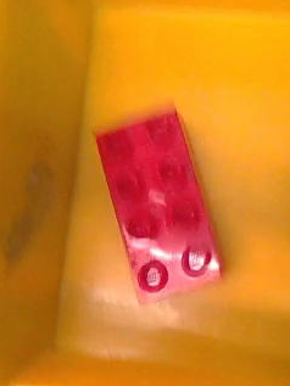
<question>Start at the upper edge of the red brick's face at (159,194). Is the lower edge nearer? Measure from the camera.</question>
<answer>Yes.</answer>
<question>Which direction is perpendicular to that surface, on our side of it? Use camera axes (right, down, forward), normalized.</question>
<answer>(-0.16, -0.18, -0.97)</answer>
